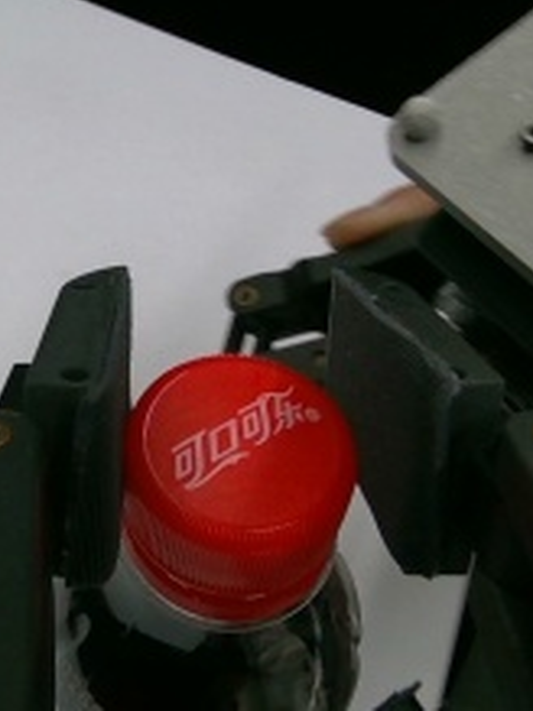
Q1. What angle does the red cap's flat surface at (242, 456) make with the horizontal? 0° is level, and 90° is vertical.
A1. 9 degrees

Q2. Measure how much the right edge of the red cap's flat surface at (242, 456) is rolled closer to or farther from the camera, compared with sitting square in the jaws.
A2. 0 degrees

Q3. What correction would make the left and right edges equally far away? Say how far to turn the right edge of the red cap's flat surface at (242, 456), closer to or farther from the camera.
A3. turn it closer to the camera by 5 degrees

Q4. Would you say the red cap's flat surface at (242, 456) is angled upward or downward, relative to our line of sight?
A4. up

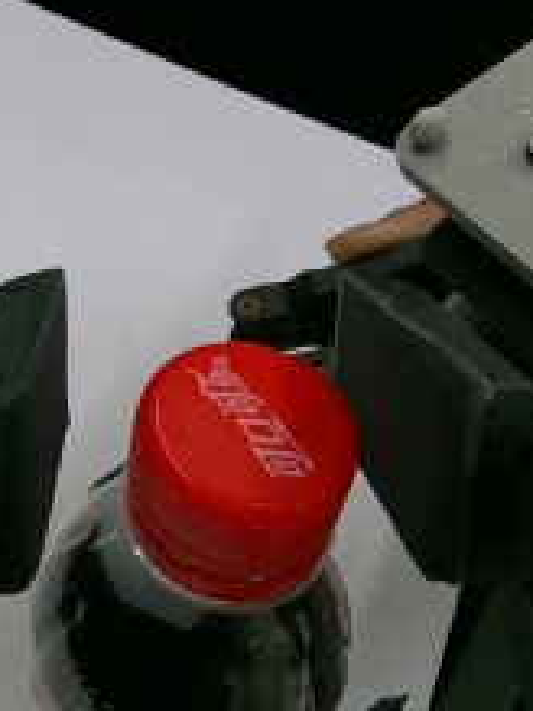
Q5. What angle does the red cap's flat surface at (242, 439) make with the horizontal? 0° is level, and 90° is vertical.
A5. 9 degrees

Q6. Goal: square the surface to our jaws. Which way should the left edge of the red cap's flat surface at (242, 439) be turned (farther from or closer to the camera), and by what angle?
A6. turn it farther from the camera by 5 degrees

